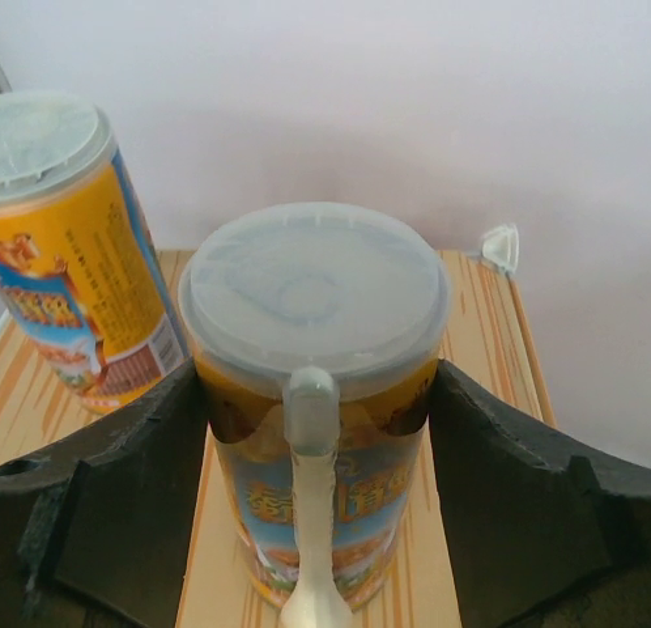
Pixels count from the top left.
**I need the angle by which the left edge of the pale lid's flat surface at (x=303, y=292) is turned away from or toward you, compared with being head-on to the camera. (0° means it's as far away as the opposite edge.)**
away by 2 deg

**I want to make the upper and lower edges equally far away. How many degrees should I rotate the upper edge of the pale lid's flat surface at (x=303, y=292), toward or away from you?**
turn it toward me by 44 deg

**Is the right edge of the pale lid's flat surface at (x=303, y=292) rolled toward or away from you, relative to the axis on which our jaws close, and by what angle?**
0 deg

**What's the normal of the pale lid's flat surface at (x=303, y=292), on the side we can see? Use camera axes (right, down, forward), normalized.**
(0.01, -0.66, -0.75)

